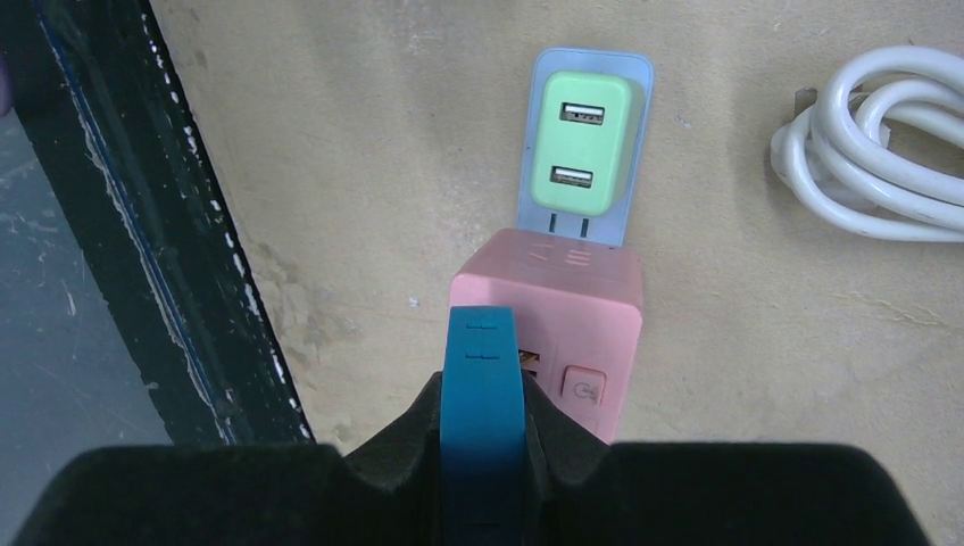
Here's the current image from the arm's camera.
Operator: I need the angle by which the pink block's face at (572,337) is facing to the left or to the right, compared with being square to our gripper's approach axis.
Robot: 17 degrees left
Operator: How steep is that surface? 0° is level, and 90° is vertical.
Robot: 1 degree
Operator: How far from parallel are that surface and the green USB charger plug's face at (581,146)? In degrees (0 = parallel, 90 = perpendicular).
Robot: 4 degrees
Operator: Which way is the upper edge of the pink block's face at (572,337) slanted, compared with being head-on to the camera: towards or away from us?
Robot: towards
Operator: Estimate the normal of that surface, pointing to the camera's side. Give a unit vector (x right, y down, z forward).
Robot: [-0.27, 0.28, -0.92]
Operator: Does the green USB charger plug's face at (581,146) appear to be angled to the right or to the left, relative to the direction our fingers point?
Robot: left
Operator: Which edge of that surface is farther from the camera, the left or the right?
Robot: left
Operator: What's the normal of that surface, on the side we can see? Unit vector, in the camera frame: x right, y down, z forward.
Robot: [-0.34, 0.29, -0.90]
